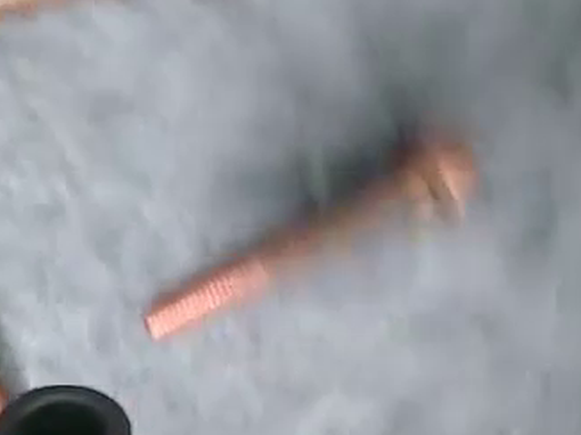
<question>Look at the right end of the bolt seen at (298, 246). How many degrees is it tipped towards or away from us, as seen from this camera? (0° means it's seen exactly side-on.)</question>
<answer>5° towards.</answer>
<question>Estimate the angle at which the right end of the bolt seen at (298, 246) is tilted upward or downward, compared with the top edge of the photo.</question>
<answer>28° up.</answer>
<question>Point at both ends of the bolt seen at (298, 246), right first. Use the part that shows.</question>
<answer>(471, 153) and (147, 327)</answer>
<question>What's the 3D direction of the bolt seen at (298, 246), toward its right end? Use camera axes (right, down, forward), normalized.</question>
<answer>(0.88, -0.47, -0.08)</answer>
